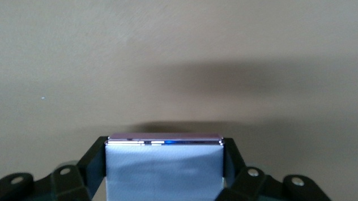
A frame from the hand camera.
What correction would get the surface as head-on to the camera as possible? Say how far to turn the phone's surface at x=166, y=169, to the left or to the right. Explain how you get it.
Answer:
Normal (right, down, forward): [0.00, 0.25, -0.97]
Result: turn it 3 degrees to the right
